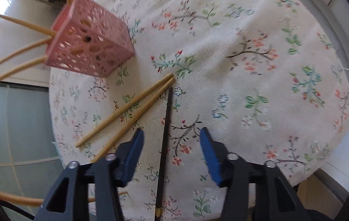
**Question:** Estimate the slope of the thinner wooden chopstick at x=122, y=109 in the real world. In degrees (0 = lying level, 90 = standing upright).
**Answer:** 1°

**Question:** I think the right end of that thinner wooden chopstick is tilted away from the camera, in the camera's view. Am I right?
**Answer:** no

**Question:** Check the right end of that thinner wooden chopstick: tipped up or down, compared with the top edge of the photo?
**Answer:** up

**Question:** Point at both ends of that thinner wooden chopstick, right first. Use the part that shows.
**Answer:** x=172, y=74 and x=75, y=147

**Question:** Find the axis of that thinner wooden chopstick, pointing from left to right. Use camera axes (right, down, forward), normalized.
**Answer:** x=0.81, y=-0.49, z=-0.32

